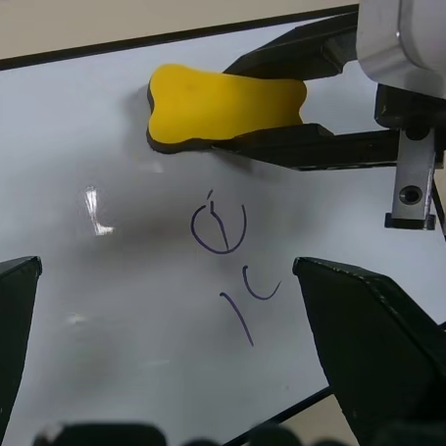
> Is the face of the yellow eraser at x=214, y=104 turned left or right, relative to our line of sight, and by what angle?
19° right
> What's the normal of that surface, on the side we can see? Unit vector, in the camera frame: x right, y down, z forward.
[0.35, 0.04, -0.94]
